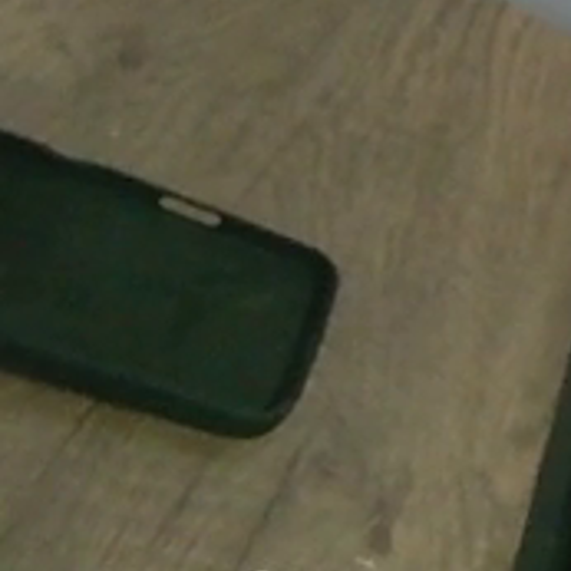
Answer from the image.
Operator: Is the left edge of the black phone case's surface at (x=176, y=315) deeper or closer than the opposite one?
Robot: Closer.
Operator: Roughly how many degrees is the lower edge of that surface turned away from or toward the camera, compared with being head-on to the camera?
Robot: Toward the camera by 40°.
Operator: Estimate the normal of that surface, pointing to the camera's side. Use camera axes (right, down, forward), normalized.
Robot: x=0.38, y=-0.62, z=-0.69
